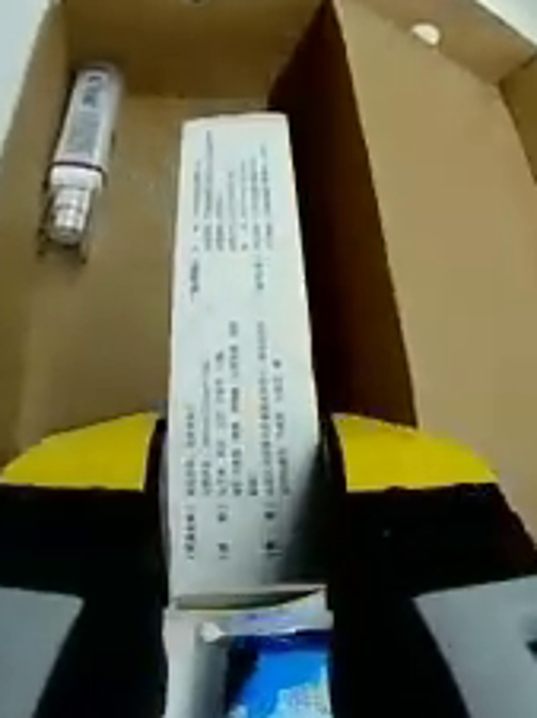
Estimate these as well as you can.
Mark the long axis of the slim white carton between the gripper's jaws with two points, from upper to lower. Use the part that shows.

column 245, row 115 and column 236, row 612

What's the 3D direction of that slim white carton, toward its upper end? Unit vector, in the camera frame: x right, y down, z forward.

(-0.01, -0.86, 0.50)

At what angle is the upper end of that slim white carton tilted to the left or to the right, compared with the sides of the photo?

1° right

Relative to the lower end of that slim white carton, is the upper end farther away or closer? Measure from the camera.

farther away

